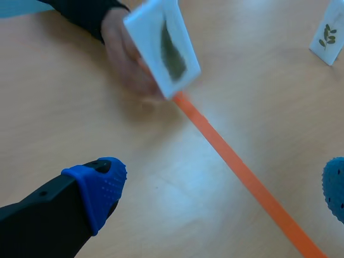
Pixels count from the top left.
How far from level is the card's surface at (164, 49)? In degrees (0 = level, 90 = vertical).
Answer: 74 deg.
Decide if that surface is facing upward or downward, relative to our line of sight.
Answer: Down.
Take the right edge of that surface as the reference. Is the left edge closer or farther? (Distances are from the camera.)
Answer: Closer.
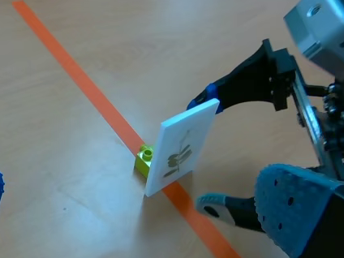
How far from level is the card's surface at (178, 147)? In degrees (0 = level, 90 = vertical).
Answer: 84 deg.
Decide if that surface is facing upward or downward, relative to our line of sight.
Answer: Down.
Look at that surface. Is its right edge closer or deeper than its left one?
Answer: Deeper.
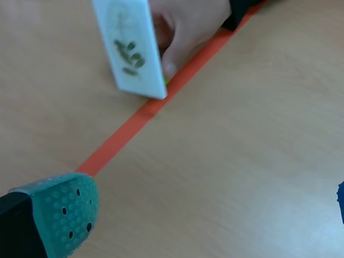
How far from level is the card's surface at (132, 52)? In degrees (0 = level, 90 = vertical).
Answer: 74 deg.
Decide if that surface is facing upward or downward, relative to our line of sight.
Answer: Down.
